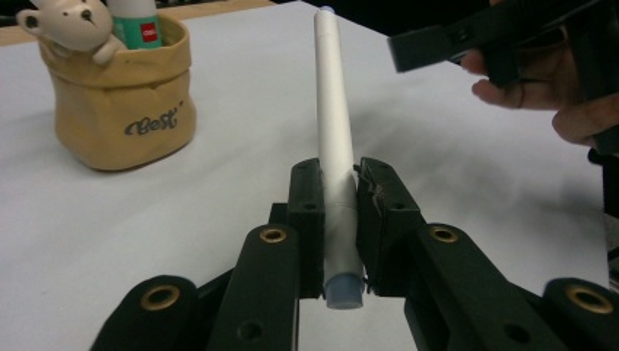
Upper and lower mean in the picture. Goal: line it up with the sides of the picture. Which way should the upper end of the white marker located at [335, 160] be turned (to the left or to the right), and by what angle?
Turn it right by 3 degrees
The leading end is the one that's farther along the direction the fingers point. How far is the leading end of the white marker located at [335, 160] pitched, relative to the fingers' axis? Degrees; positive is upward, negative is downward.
42
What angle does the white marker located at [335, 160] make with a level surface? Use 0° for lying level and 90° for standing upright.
17 degrees
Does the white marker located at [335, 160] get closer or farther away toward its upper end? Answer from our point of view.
Farther away
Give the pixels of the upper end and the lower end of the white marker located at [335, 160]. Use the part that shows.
[326, 7] and [344, 308]
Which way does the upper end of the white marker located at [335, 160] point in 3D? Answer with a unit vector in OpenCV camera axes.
(-0.01, -0.87, 0.50)
